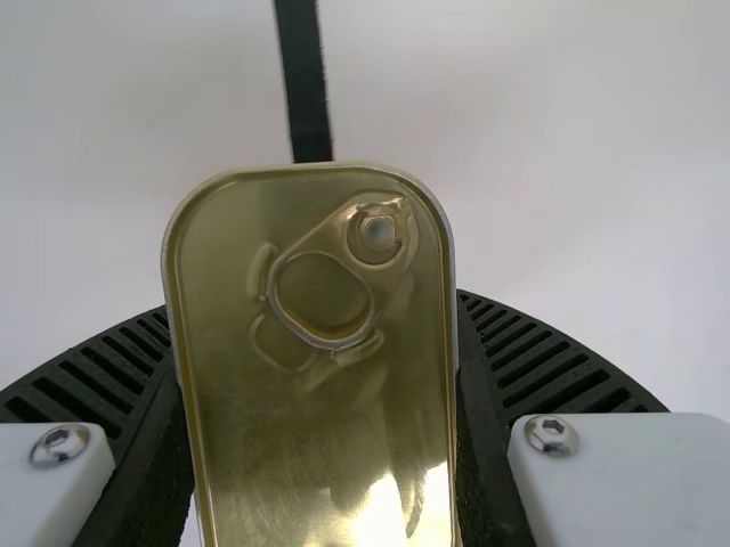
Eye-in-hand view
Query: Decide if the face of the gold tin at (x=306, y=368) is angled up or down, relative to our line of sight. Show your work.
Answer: Normal (right, down, forward): [0.05, 0.09, -0.99]
Result: Down.
